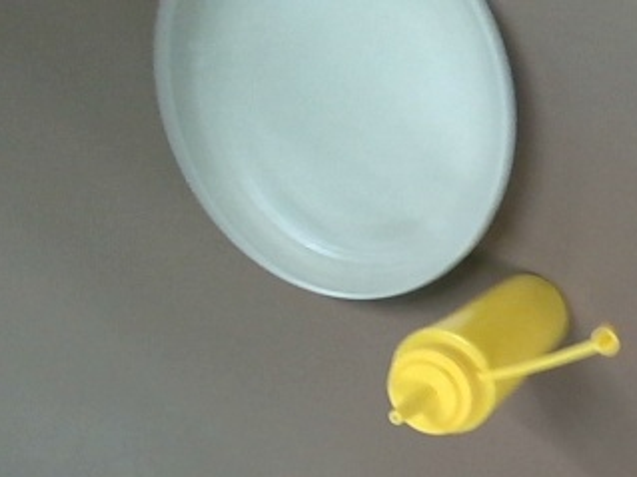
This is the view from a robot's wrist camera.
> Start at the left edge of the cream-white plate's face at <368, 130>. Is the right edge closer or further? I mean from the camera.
closer
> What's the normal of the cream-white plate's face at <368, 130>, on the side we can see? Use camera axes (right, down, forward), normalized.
(-0.49, 0.16, -0.85)
